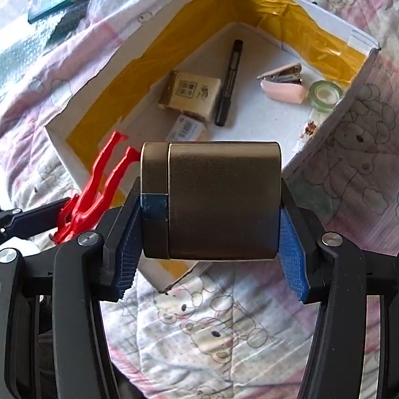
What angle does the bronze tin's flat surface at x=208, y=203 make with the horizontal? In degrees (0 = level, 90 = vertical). 21 deg
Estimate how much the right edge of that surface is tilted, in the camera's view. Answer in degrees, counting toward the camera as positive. 1
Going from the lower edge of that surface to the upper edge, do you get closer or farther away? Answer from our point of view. Closer
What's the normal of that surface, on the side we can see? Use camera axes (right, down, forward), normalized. [-0.04, 0.18, -0.98]
